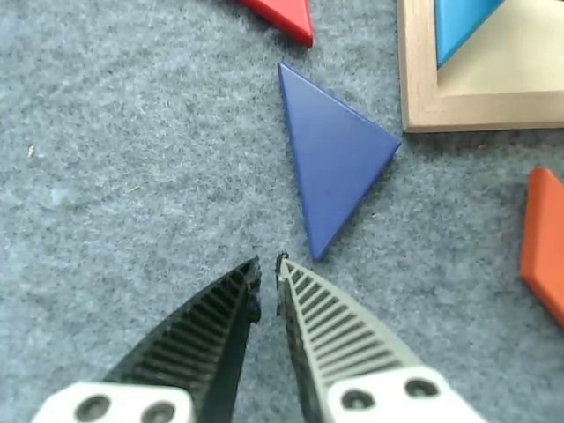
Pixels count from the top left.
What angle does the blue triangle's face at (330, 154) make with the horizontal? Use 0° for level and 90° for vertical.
1°
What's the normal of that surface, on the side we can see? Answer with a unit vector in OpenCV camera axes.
x=-0.06, y=-0.04, z=-1.00
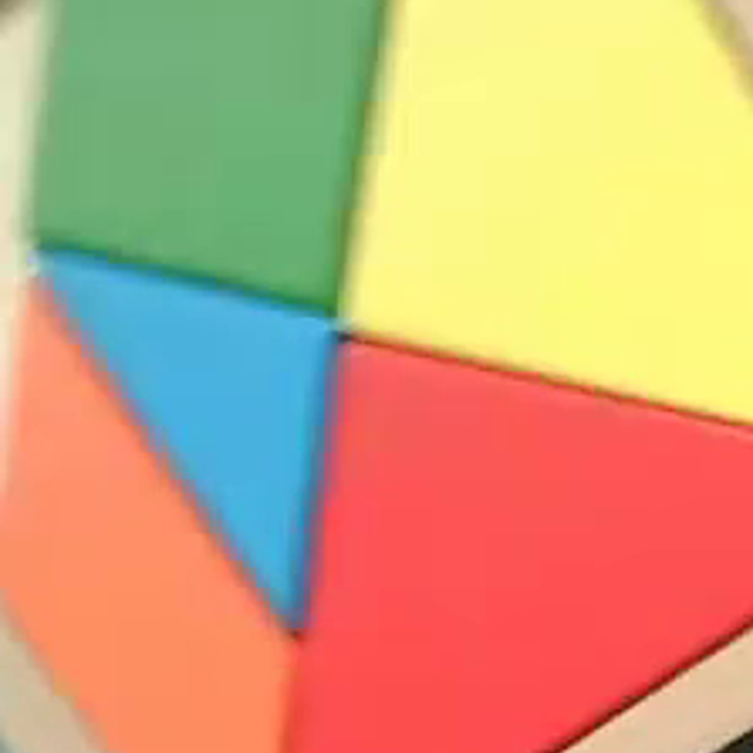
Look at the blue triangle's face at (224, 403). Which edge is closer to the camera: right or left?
right
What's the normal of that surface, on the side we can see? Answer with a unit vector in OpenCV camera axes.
x=-0.46, y=0.06, z=-0.88
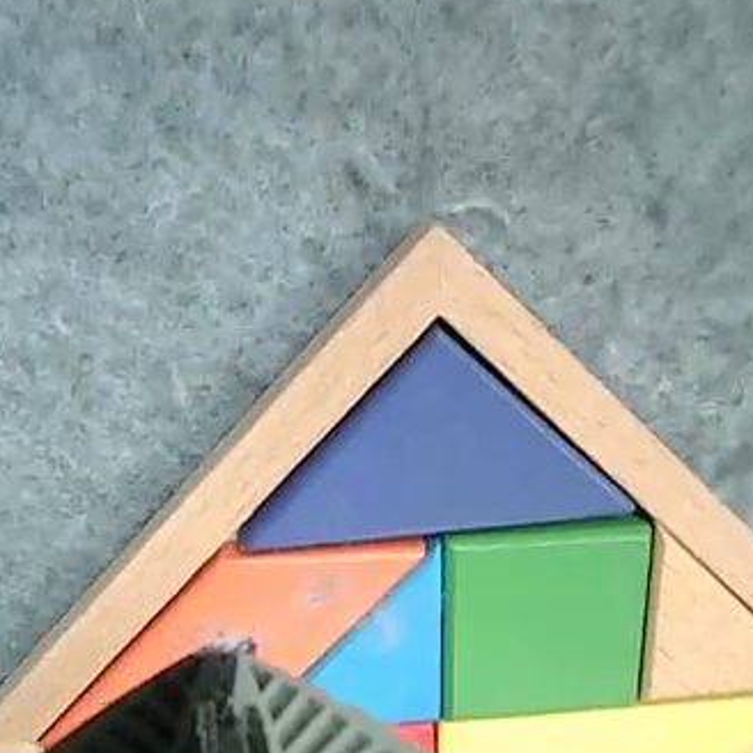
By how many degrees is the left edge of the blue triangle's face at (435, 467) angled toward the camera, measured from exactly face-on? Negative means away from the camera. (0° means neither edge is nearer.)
12
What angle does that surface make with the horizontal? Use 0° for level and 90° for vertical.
1°
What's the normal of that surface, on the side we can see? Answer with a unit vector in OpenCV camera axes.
x=0.14, y=0.21, z=-0.97
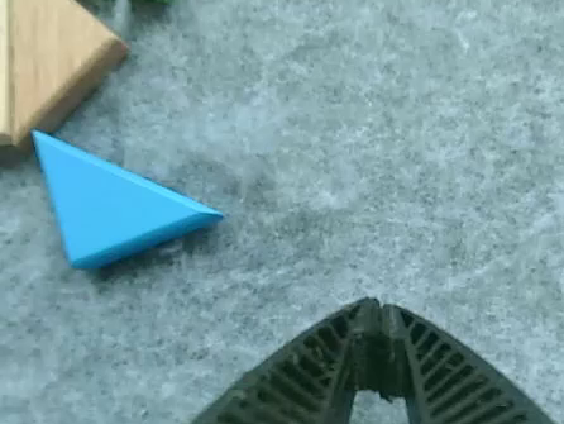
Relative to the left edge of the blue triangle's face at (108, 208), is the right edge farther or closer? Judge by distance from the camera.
closer
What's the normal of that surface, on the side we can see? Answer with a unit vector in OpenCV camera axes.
x=-0.22, y=-0.17, z=-0.96
